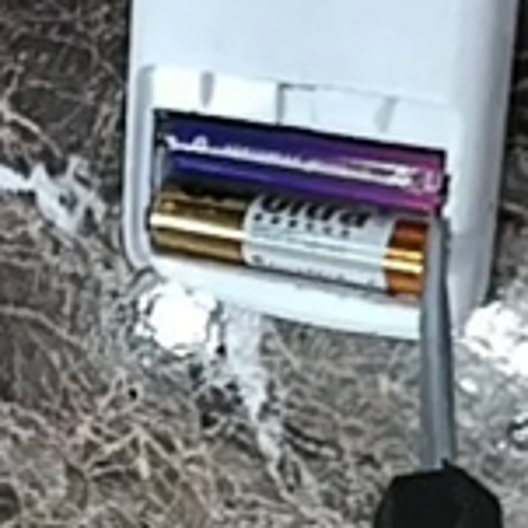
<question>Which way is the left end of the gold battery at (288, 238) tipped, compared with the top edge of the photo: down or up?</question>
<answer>Up.</answer>
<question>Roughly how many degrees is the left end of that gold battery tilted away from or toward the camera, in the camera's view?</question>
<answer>Away by 21°.</answer>
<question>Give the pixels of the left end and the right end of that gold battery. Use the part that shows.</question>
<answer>(150, 216) and (425, 260)</answer>
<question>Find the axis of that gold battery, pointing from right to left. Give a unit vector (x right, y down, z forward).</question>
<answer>(-0.92, -0.15, 0.37)</answer>
